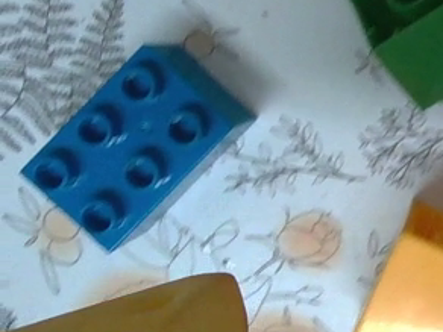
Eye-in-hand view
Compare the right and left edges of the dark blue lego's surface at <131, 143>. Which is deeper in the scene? Left
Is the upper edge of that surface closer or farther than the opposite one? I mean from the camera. Closer
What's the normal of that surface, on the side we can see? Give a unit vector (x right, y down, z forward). (-0.33, 0.17, -0.93)
